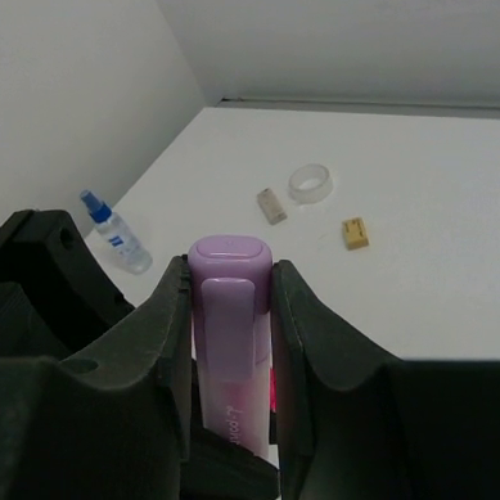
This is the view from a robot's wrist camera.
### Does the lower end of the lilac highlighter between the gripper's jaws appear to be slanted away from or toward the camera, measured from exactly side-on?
away

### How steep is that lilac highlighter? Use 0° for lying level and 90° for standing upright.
69 deg

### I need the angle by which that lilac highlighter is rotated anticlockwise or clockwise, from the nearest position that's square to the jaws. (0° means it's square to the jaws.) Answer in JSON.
{"direction": "anticlockwise", "degrees": 1}

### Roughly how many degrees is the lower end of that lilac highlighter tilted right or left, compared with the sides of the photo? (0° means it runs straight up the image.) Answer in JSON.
{"direction": "right", "degrees": 3}

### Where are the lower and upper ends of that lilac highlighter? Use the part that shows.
x=239, y=460 and x=227, y=236

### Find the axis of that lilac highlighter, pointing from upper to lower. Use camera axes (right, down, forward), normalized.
x=0.01, y=0.73, z=0.68

